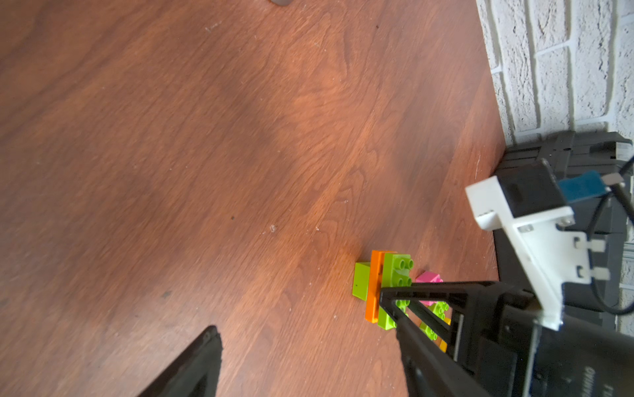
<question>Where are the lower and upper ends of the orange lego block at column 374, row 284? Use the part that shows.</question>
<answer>column 370, row 322 and column 378, row 249</answer>
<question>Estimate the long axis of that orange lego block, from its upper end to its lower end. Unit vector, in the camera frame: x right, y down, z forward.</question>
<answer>(-0.14, 0.98, -0.11)</answer>
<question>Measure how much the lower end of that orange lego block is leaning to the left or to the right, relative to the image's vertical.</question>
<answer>6° to the left</answer>
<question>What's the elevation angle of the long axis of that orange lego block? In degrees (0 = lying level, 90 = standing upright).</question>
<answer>2°</answer>
